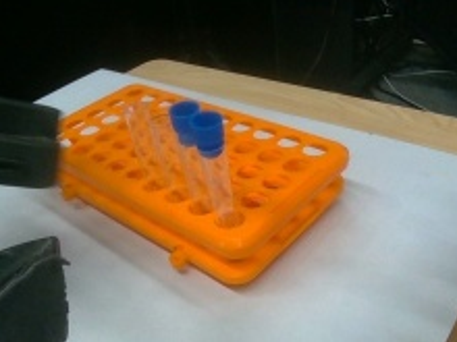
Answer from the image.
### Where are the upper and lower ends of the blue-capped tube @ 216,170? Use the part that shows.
204,111 and 227,227

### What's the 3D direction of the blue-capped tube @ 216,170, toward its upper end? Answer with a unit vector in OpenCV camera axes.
[-0.13, -0.76, -0.64]

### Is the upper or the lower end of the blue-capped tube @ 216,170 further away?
lower

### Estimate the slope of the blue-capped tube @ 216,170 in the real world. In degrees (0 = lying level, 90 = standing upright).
83°

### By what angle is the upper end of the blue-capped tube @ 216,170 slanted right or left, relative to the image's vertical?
11° left

